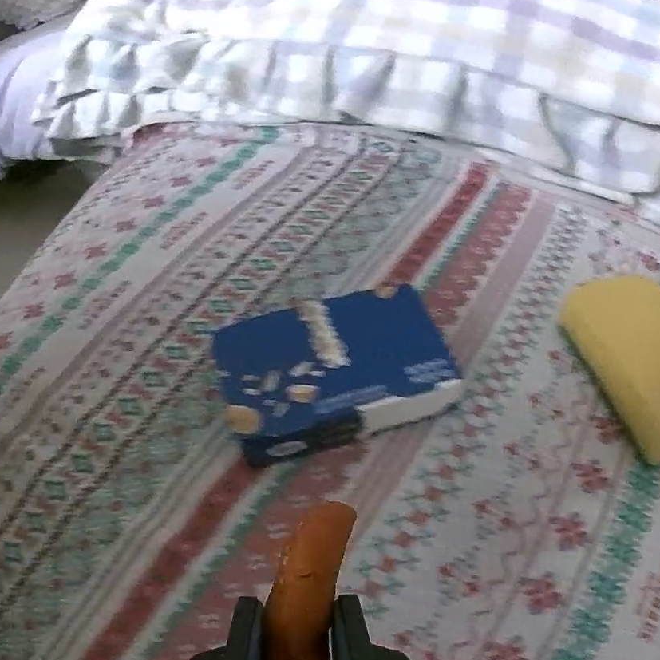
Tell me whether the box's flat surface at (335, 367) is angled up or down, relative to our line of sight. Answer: Up.
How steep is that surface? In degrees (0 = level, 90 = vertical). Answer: 1°.
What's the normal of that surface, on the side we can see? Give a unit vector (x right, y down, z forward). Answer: x=-0.06, y=-0.65, z=-0.76
